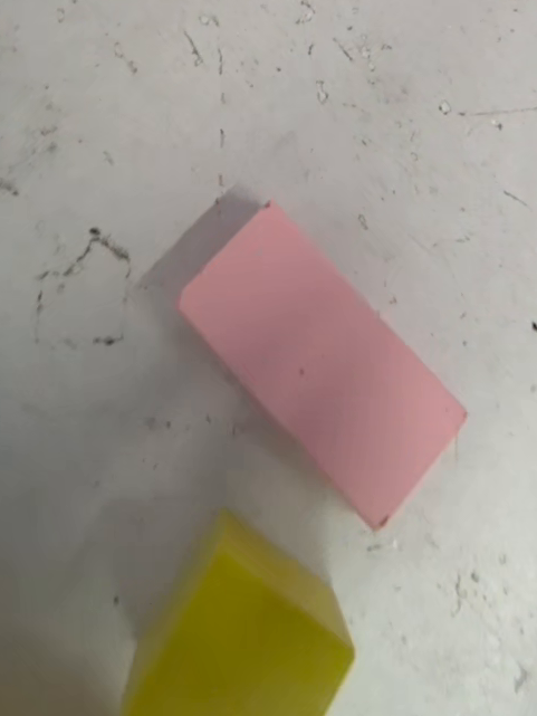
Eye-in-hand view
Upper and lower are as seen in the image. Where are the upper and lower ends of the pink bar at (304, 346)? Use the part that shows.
(195, 223) and (423, 481)
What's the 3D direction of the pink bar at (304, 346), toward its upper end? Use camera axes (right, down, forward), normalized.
x=-0.70, y=-0.71, z=-0.08
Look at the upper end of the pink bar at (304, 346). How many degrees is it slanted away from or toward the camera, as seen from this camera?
6° toward the camera
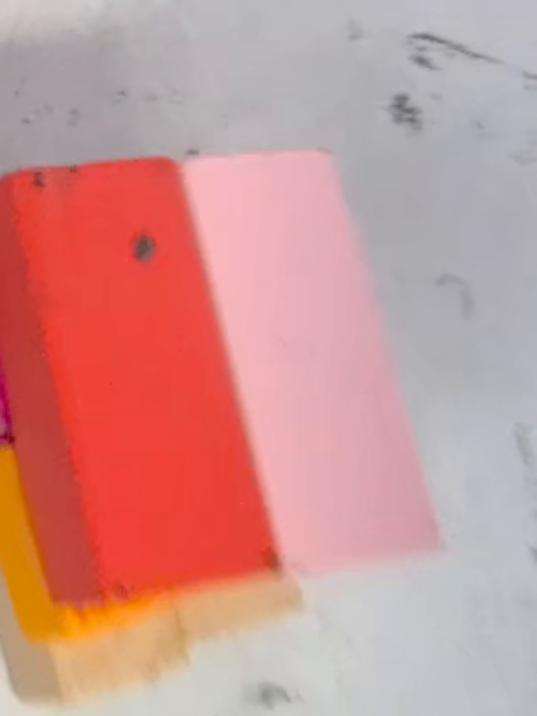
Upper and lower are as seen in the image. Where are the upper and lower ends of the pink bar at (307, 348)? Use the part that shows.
(254, 140) and (363, 568)
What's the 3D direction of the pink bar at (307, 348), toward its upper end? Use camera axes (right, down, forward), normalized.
x=-0.21, y=-0.97, z=0.11
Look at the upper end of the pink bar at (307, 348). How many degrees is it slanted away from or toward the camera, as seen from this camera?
6° away from the camera
